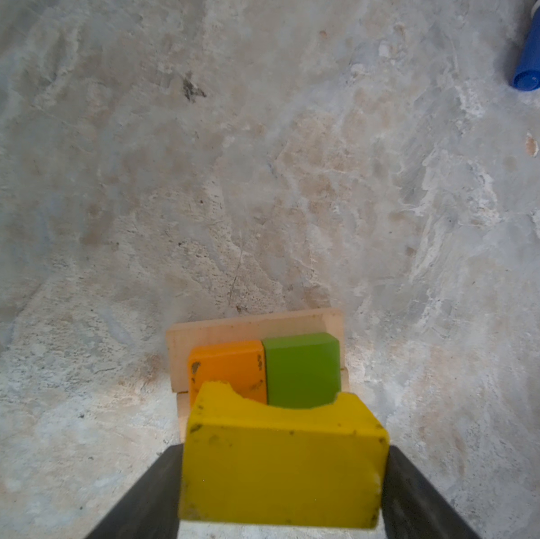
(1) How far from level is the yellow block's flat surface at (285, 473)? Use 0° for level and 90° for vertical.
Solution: 7 deg
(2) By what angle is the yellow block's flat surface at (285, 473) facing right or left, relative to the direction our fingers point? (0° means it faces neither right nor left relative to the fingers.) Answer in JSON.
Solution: {"direction": "right", "degrees": 2}
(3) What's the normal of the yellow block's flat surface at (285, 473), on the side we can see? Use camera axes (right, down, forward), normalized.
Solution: x=0.01, y=0.01, z=-1.00
